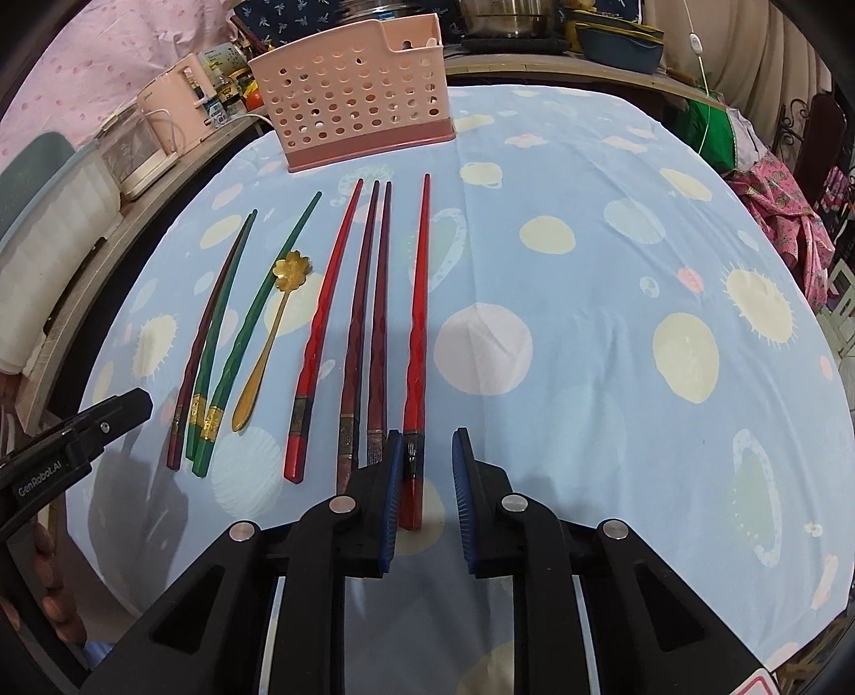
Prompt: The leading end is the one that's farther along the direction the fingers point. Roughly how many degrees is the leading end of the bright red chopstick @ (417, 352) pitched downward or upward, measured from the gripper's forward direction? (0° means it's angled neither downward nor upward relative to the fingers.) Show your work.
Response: Ends: upper (426, 174); lower (410, 530)
Axis, lower to upper (right, down, forward): (0.02, -0.84, 0.54)
Fingers: (0.00, -0.22, 0.98)
Result: 45 degrees up

